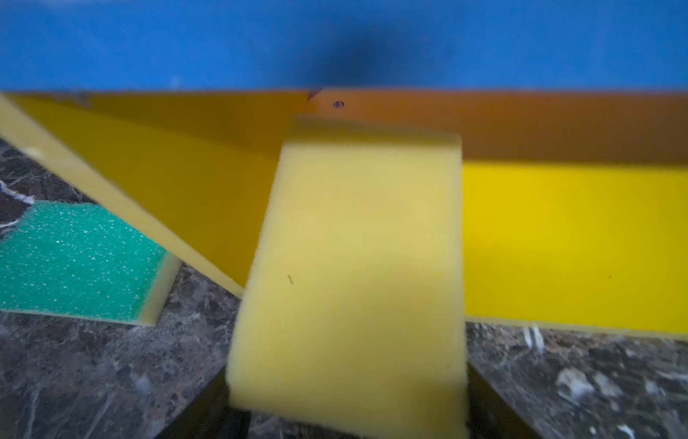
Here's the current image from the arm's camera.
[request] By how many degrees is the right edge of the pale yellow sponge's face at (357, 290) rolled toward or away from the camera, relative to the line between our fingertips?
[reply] 2 degrees toward
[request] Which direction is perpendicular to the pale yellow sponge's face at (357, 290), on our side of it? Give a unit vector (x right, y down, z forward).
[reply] (-0.03, -0.37, -0.93)
